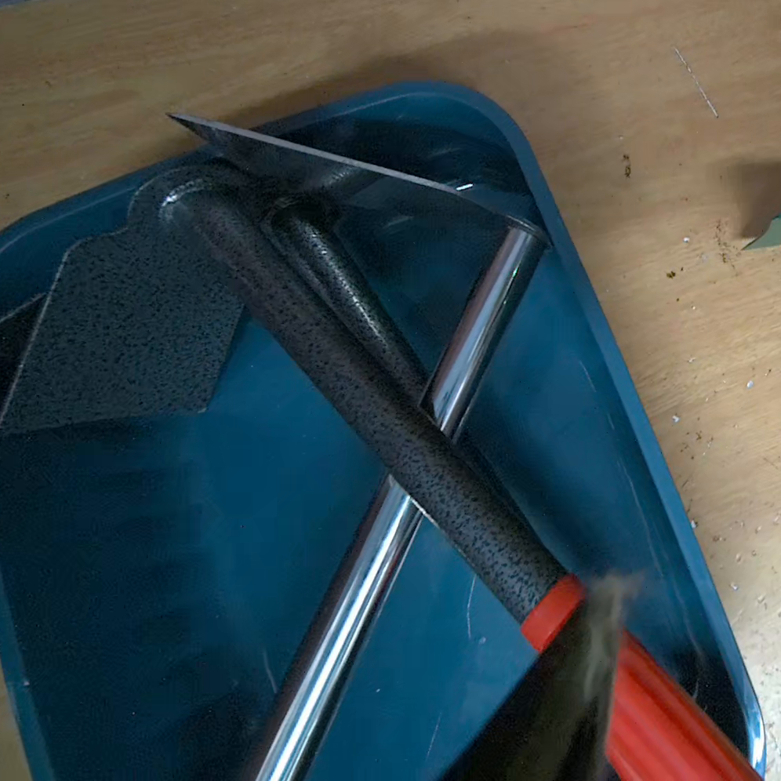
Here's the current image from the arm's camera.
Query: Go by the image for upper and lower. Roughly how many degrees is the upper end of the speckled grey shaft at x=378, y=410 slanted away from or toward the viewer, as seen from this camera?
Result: away by 31°
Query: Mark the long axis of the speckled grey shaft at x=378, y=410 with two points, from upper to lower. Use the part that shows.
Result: x=171, y=173 and x=542, y=598
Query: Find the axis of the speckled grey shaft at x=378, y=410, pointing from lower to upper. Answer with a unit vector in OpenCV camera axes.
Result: (-0.56, -0.69, 0.46)
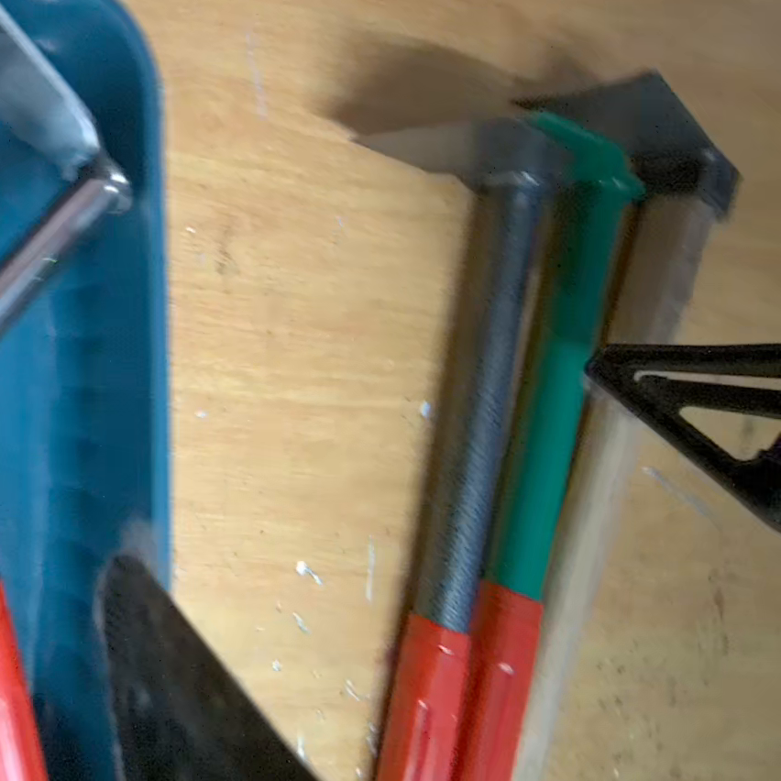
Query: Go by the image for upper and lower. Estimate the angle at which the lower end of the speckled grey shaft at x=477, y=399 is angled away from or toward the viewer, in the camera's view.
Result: toward by 4°
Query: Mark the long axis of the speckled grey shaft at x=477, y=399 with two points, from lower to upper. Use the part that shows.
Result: x=443, y=627 and x=509, y=180
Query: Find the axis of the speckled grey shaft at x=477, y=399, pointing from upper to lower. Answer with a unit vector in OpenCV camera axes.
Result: (-0.20, 0.98, -0.05)
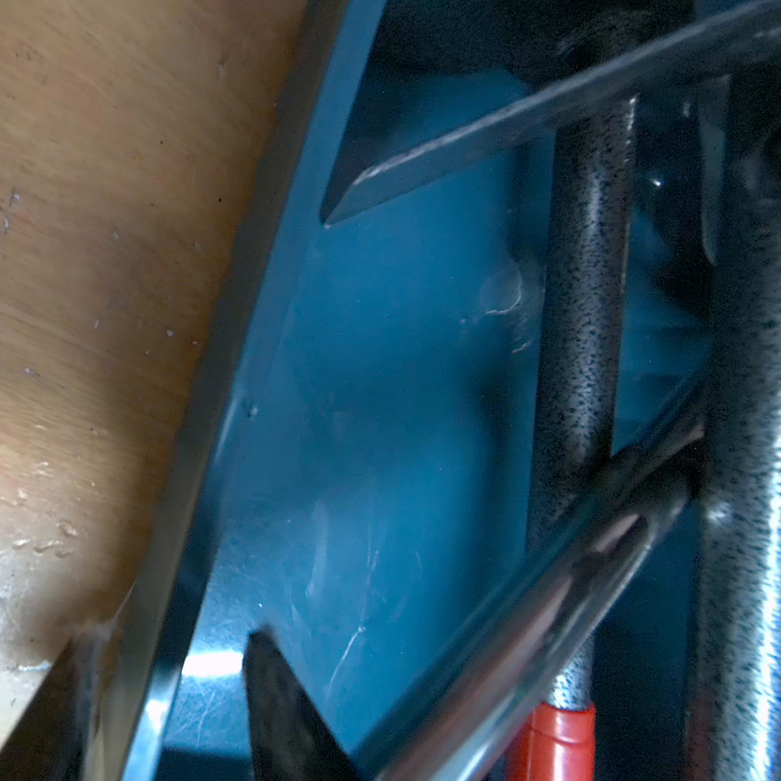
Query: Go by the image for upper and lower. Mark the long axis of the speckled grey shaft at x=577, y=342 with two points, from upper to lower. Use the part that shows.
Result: x=602, y=105 and x=556, y=555
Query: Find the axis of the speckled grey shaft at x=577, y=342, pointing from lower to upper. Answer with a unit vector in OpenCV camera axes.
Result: (0.07, -1.00, -0.02)
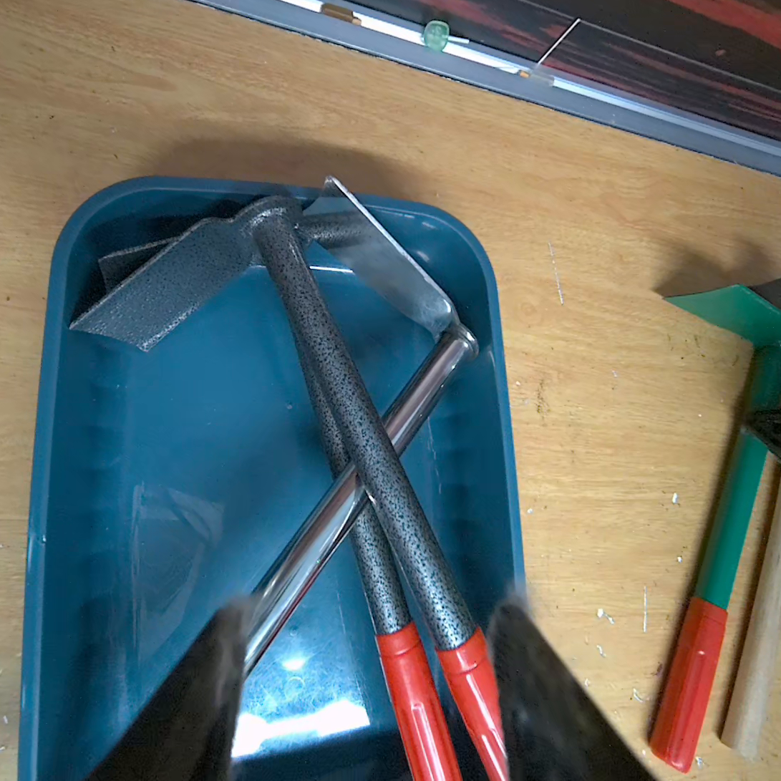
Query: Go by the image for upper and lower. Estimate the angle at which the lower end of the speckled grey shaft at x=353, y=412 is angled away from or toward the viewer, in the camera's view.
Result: toward by 3°
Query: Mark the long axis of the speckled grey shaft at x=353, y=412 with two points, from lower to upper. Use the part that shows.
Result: x=461, y=644 and x=256, y=201
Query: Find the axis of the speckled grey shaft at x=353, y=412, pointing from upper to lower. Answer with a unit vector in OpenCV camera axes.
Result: (0.45, 0.89, -0.05)
